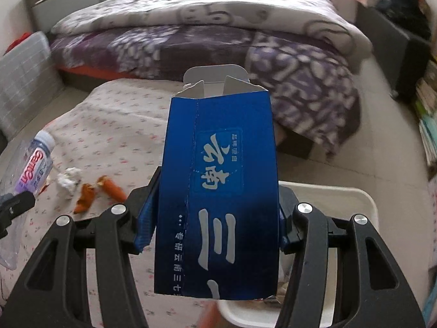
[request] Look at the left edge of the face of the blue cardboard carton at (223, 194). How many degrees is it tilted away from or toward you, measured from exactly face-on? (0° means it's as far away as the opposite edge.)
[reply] 7 degrees away
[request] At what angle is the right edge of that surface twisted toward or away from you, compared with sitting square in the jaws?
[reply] 10 degrees toward
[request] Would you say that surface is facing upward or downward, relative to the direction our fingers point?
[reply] Up
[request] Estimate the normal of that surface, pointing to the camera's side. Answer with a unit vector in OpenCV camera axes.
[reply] (-0.15, -0.28, -0.95)
